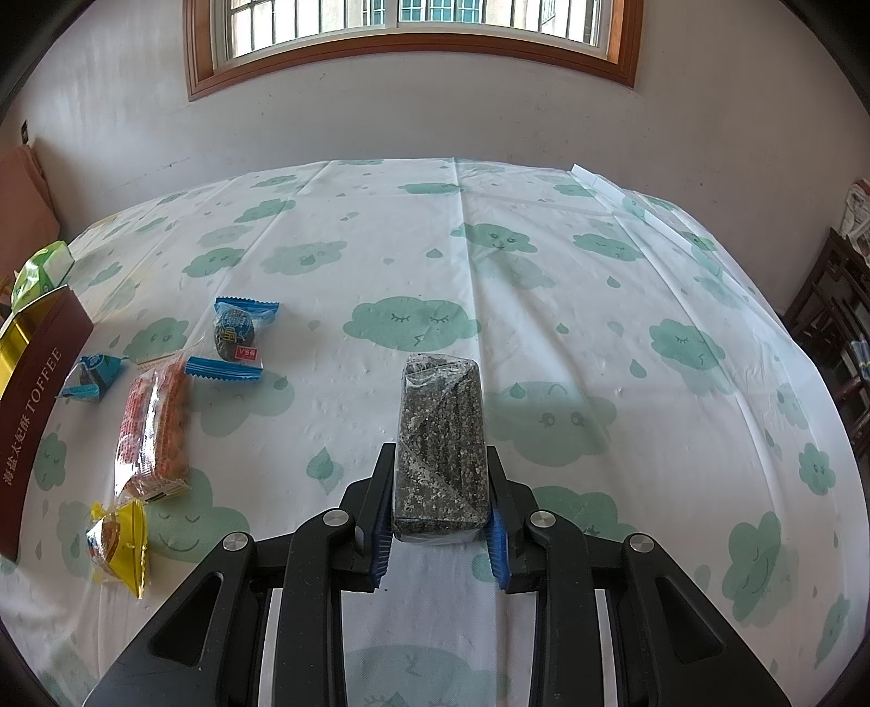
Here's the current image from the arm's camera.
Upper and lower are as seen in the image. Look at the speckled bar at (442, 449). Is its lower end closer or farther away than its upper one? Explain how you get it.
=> Ends: lower (437, 543); upper (446, 355)
Axis, upper to lower (right, down, forward): x=-0.06, y=0.74, z=-0.67
Result: Closer
